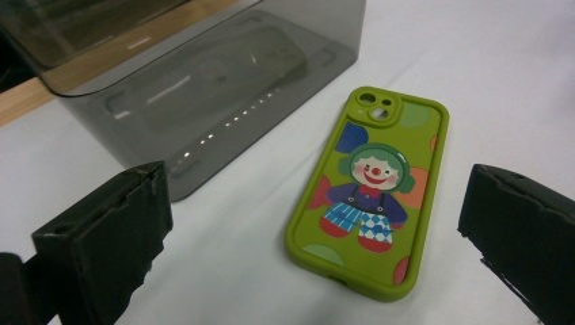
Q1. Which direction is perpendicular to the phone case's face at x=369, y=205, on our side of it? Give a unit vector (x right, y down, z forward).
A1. [-0.07, -0.58, -0.81]

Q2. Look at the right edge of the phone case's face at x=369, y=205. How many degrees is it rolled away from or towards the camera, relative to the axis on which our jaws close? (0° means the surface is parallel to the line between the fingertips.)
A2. Towards the camera by 4 degrees.

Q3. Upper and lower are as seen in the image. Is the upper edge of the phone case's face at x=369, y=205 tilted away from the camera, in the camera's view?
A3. Yes.

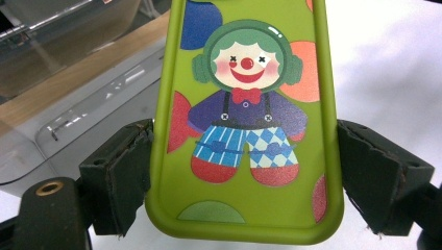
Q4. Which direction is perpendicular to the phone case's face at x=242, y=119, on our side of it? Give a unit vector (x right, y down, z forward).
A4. [-0.05, -0.26, -0.96]

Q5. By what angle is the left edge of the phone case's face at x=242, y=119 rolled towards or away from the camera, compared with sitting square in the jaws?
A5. Away from the camera by 3 degrees.

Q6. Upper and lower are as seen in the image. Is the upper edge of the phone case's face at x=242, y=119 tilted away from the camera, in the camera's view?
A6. Yes.

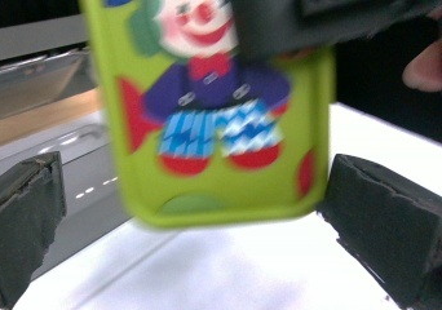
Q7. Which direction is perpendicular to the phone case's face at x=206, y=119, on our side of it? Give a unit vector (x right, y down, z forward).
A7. [0.09, 0.22, -0.97]

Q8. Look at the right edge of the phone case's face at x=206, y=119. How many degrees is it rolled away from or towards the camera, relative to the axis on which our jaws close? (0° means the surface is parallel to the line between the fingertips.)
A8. Towards the camera by 5 degrees.

